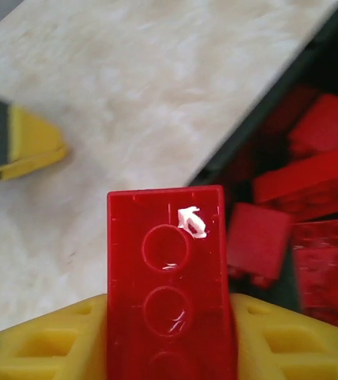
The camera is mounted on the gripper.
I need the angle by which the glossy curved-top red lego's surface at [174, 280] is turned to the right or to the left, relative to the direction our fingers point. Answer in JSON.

{"direction": "left", "degrees": 12}

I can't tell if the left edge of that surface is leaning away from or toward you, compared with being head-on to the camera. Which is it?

away

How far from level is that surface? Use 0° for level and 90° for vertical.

17°

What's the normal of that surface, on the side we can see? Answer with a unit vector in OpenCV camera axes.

[-0.16, -0.16, -0.97]

